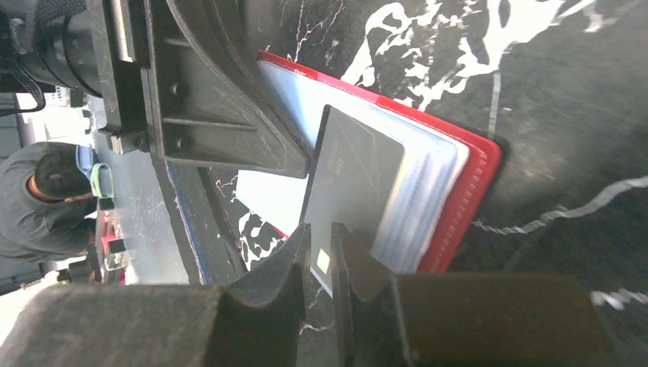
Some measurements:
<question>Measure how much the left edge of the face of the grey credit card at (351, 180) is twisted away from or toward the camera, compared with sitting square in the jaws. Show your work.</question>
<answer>Normal (right, down, forward): (-0.75, 0.11, -0.65)
Line between the fingertips: (1.00, -0.01, 0.01)
Result: 49 degrees away.</answer>
